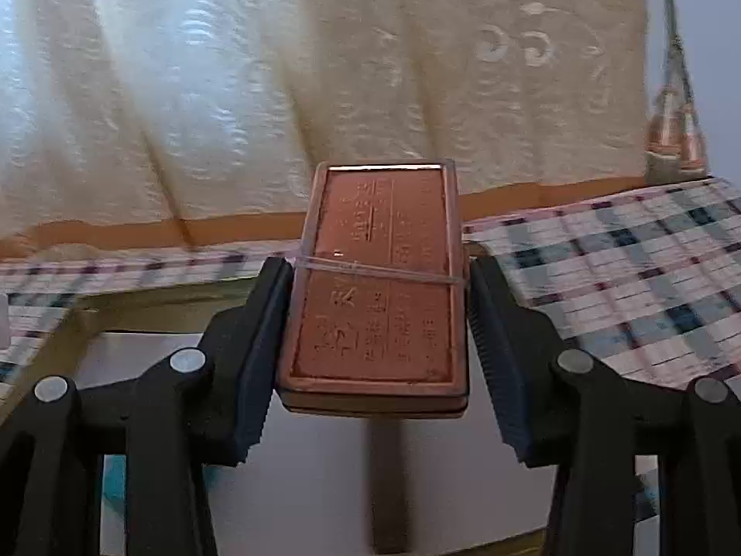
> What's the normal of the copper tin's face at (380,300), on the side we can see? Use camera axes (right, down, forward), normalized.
(-0.08, -0.55, -0.83)
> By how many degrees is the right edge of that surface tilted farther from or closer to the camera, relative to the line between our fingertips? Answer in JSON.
{"direction": "closer", "degrees": 4}
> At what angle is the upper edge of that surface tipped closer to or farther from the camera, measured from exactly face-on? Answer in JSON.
{"direction": "farther", "degrees": 31}
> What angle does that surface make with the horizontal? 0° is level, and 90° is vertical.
23°
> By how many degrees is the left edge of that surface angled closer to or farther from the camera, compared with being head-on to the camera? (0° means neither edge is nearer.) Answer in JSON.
{"direction": "farther", "degrees": 4}
